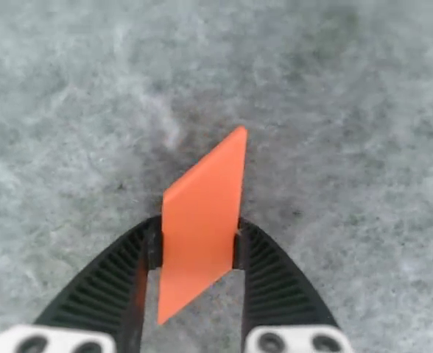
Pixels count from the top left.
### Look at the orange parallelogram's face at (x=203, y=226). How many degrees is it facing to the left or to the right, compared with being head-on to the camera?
To the right by 2 degrees.

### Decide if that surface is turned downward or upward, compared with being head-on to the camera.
Downward.

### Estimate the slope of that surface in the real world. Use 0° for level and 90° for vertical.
3 degrees.

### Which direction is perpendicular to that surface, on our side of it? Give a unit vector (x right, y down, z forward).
x=0.07, y=0.27, z=-0.96

